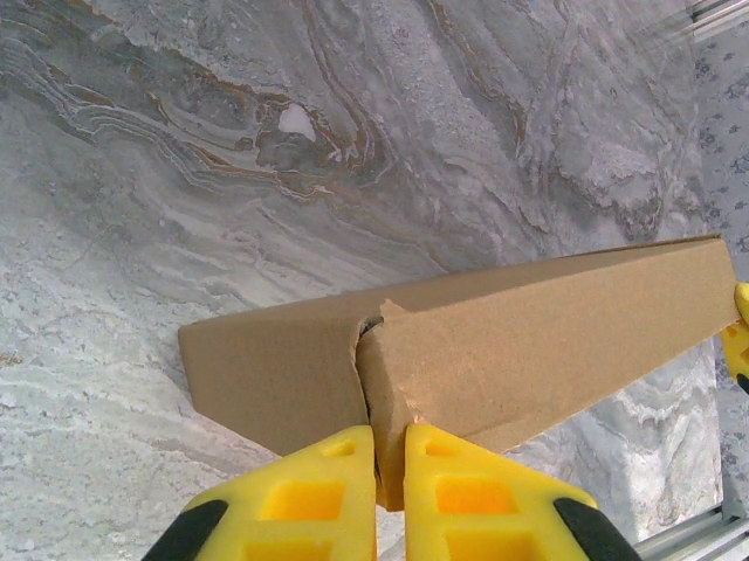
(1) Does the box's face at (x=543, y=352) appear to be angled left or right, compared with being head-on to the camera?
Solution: right
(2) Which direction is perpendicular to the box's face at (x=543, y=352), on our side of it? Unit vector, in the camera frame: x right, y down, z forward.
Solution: x=0.56, y=-0.16, z=-0.81
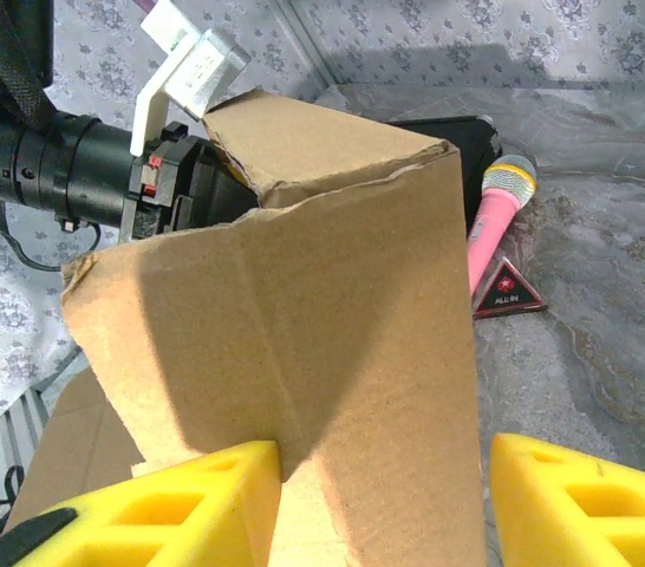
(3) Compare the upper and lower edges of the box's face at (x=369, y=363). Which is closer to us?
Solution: upper
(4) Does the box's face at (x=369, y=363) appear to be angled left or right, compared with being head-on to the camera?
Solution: right
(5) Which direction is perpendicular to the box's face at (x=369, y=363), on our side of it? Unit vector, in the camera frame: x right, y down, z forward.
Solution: x=0.38, y=0.27, z=-0.88
